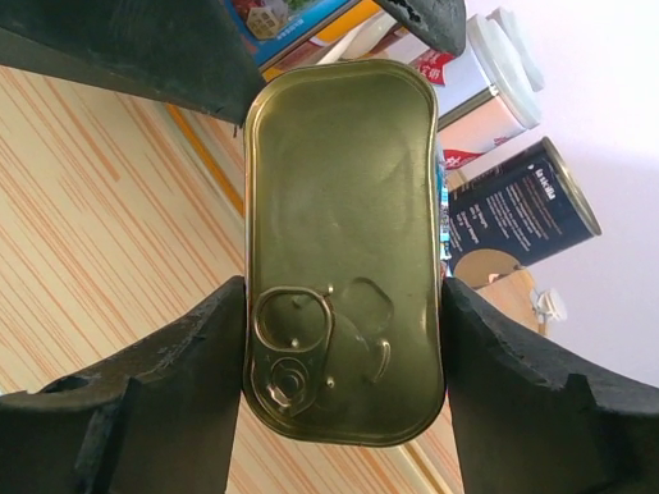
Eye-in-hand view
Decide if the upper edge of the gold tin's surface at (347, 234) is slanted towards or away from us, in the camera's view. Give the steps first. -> Normal (right, down, forward): x=-0.25, y=-0.15, z=-0.96
Result: away from us
